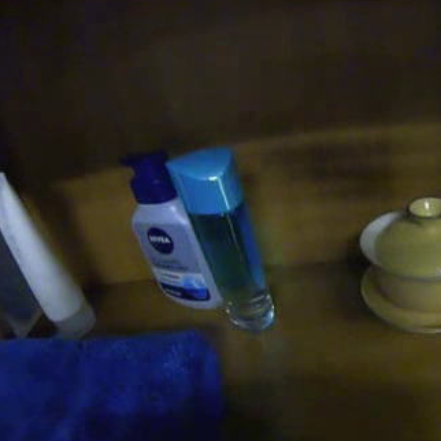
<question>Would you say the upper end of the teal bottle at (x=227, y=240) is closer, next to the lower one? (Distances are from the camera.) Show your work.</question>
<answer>Ends: upper (x=198, y=150); lower (x=259, y=331)
Axis, lower to upper (right, down, forward): (-0.25, -0.83, -0.50)
Result: Yes</answer>
